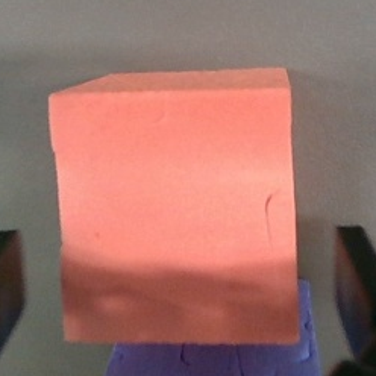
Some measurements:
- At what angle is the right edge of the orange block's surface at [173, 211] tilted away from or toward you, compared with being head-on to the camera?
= toward by 11°
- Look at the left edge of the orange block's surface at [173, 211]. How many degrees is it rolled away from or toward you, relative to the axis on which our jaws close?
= away by 7°
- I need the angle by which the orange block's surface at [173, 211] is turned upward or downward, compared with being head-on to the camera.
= down by 23°
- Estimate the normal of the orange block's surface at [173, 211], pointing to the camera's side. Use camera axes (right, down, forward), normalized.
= x=-0.15, y=0.35, z=-0.92
